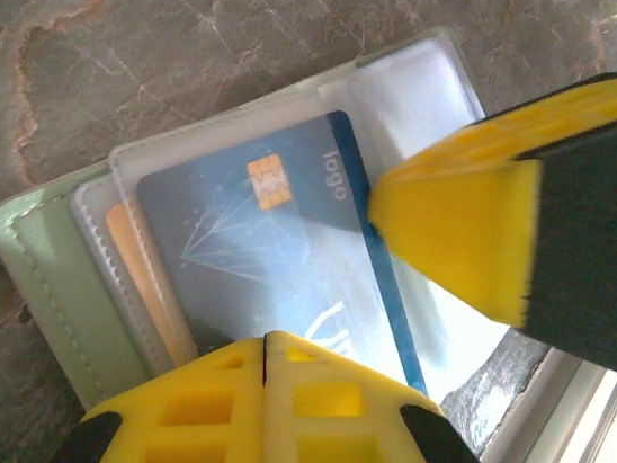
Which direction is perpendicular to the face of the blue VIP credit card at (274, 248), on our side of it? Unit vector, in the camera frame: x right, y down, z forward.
x=0.53, y=0.03, z=-0.85
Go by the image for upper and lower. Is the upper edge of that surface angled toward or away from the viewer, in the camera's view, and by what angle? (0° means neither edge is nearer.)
Toward by 4 degrees
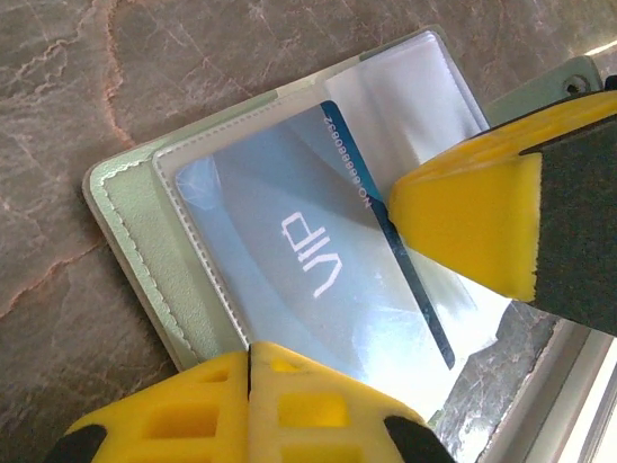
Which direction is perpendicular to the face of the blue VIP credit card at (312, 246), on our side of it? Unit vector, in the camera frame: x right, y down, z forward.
x=0.59, y=-0.15, z=-0.79
